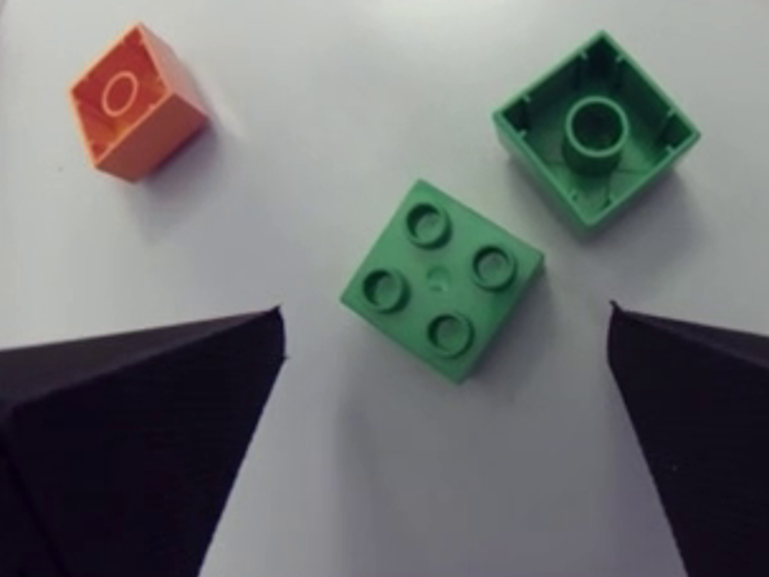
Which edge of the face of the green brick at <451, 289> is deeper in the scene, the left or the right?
left
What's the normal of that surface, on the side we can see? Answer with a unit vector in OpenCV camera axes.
x=-0.26, y=-0.09, z=-0.96
